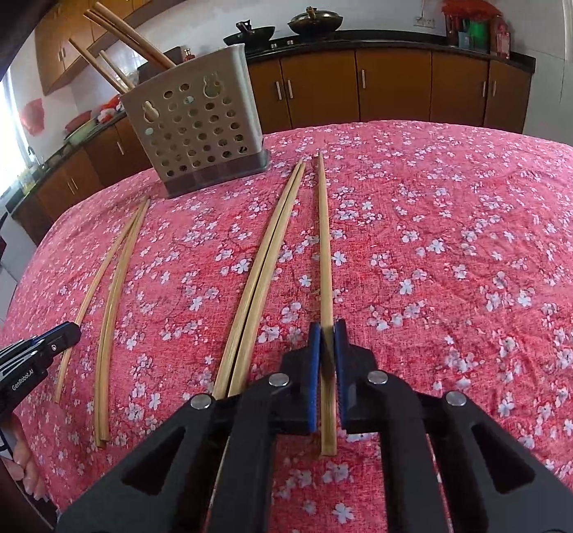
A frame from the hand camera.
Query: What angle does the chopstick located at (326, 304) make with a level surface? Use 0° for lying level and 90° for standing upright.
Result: 0 deg
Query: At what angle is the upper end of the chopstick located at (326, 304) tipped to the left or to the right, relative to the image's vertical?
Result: 2 deg left
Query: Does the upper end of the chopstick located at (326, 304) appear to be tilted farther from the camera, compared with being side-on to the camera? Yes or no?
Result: yes
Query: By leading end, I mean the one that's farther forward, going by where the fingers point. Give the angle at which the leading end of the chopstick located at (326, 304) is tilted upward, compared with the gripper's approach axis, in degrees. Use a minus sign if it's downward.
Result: 35
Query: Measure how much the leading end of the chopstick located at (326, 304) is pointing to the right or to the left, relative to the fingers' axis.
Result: 2 deg left
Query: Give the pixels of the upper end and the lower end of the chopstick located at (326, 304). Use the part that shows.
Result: (322, 151) and (331, 455)
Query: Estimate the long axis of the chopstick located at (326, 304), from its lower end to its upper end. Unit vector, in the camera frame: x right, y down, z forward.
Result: (0.08, -0.77, 0.64)
